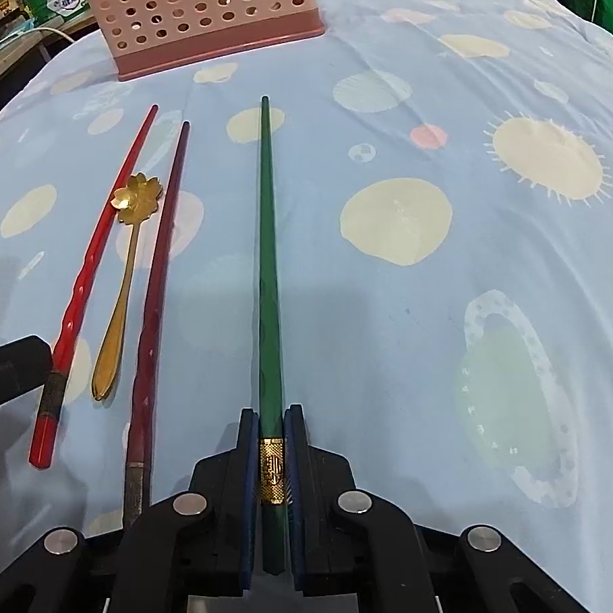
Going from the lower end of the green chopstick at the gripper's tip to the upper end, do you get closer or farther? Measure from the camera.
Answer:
farther
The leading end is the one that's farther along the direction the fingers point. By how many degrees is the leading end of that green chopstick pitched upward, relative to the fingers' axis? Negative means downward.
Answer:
41
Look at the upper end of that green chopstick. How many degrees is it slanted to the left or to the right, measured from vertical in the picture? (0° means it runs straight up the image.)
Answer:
1 degree left
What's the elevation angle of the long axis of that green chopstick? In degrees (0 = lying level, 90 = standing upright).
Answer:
2 degrees
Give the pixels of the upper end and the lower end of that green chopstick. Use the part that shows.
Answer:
(265, 96) and (275, 574)
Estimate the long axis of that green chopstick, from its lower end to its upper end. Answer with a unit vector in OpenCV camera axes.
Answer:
(-0.07, -0.81, 0.58)
